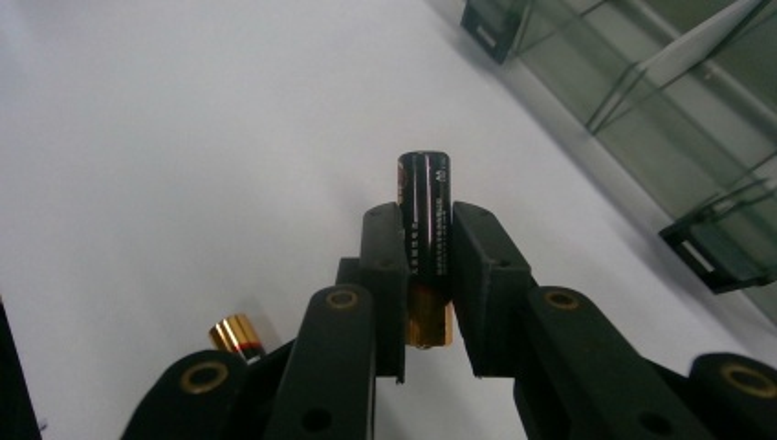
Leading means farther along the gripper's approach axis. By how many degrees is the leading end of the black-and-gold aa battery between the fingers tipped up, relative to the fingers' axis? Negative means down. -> 72
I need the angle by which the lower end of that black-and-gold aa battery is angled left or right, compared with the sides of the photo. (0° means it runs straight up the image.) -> 0°
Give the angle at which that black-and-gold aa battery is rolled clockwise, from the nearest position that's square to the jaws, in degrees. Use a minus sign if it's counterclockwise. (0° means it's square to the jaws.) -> -1
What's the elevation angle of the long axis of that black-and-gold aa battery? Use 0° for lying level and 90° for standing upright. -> 17°
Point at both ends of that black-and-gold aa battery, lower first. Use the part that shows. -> 429,347 and 427,151
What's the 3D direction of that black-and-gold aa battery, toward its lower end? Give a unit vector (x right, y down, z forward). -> x=0.01, y=1.00, z=0.00
